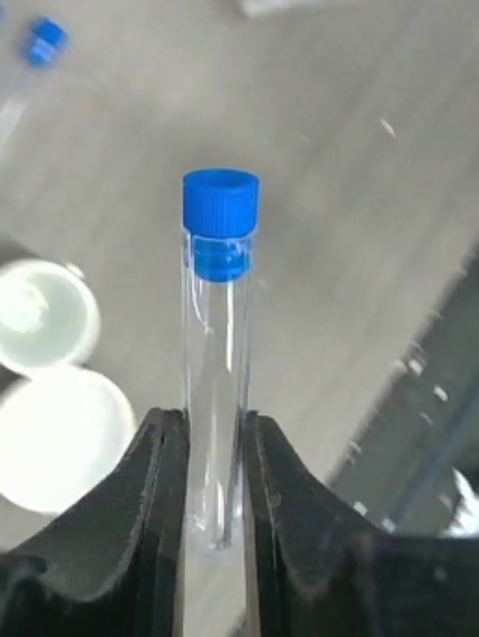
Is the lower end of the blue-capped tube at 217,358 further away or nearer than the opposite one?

Further away.

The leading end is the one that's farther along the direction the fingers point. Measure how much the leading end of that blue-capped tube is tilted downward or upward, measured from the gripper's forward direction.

Up by 71°.

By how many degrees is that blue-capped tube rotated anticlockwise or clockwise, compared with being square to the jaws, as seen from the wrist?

Clockwise by 2°.

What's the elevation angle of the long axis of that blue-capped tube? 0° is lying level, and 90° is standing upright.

18°.

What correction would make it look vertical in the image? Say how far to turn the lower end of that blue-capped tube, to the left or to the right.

Turn it right by 2°.

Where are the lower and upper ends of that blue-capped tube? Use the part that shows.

211,551 and 222,169

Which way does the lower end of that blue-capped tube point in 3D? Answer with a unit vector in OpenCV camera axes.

(-0.04, 0.86, 0.50)

